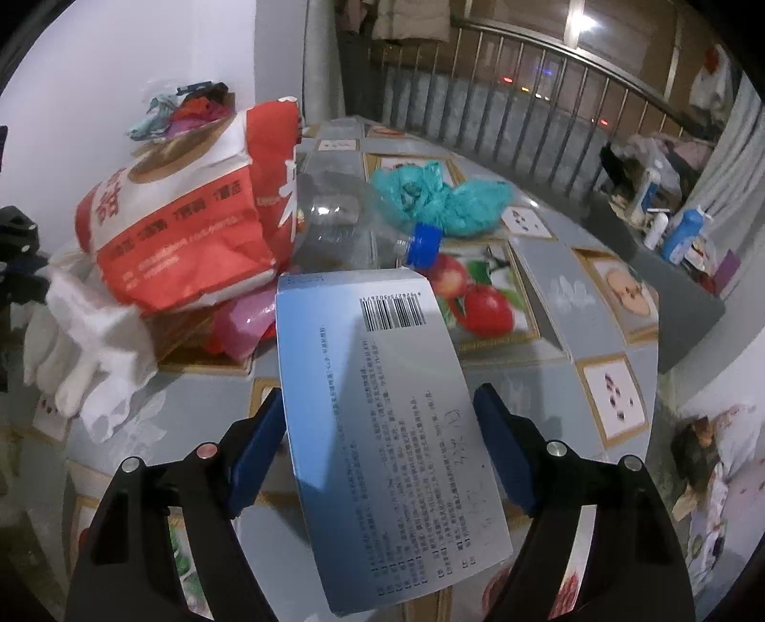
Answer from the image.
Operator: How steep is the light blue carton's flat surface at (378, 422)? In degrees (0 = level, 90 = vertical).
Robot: 17 deg
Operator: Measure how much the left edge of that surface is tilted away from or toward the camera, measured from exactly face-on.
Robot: 14 deg toward
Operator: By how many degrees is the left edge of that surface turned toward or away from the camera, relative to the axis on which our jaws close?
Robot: 14 deg toward
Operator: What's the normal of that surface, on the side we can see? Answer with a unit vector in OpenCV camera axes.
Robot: [0.25, -0.42, -0.87]
